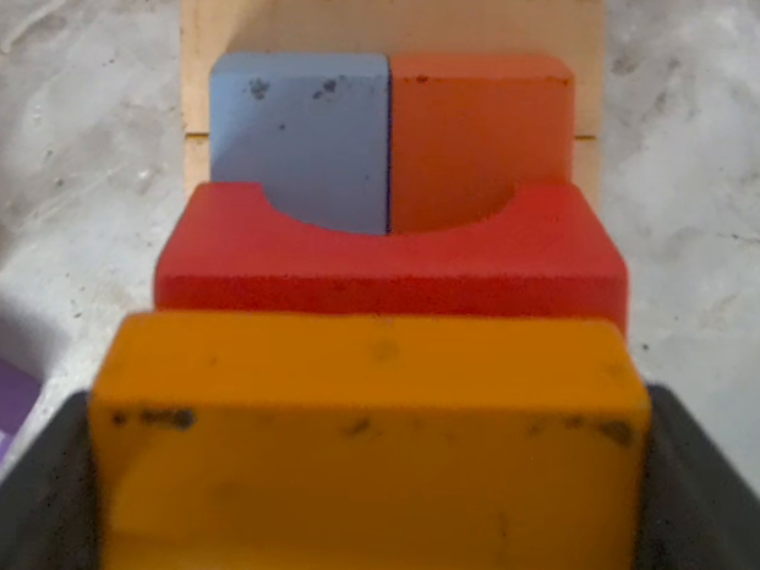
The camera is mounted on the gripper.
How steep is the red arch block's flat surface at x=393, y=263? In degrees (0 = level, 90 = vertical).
87°
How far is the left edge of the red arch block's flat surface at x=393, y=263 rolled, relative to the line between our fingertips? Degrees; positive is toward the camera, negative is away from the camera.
0
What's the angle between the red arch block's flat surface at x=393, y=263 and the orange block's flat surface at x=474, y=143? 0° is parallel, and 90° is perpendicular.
84°
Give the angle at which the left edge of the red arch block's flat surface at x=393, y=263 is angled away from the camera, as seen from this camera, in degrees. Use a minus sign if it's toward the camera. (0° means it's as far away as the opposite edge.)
-2
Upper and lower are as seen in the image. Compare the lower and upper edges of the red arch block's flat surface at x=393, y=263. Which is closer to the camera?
lower
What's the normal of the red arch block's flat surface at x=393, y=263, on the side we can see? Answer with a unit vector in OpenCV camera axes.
x=0.01, y=-0.87, z=-0.50
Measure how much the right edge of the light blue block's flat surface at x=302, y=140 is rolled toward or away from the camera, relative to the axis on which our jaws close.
1° toward
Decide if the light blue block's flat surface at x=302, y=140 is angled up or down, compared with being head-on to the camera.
down
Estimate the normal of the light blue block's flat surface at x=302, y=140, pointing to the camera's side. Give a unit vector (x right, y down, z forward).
x=0.00, y=0.42, z=-0.91
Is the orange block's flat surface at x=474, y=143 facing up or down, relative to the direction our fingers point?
up
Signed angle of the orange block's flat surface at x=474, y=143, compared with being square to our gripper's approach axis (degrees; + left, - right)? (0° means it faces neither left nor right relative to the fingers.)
1
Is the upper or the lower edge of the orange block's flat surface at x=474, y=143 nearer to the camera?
upper
